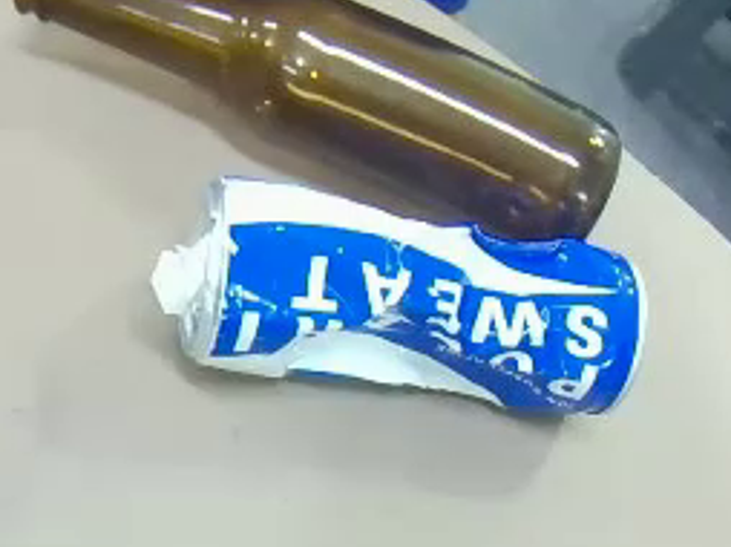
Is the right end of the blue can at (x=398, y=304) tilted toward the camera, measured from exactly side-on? No
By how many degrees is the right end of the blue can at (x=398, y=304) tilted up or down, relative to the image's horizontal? Down by 11 degrees
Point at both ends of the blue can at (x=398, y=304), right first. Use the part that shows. (x=640, y=359) and (x=153, y=264)
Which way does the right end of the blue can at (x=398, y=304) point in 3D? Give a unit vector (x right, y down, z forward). (0.93, 0.17, 0.34)
